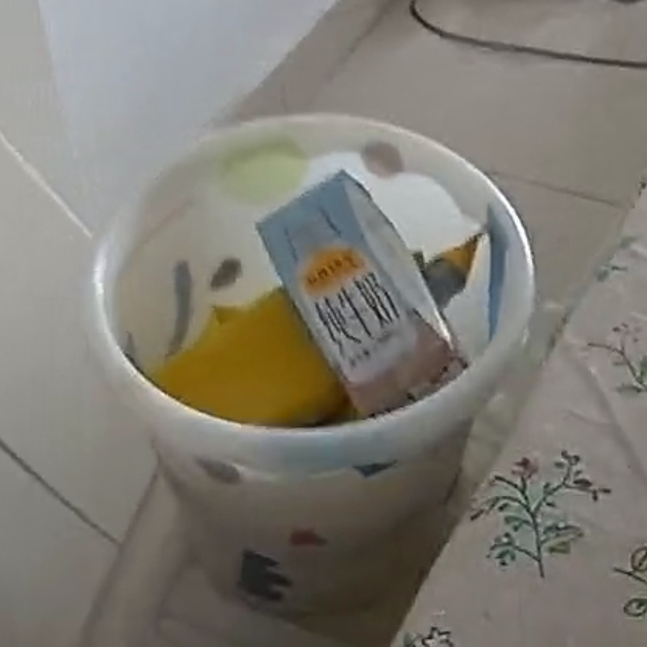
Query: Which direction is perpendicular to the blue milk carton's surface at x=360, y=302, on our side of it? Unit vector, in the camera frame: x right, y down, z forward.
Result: [-0.40, -0.45, -0.80]
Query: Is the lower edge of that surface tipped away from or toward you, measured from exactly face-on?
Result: Toward.
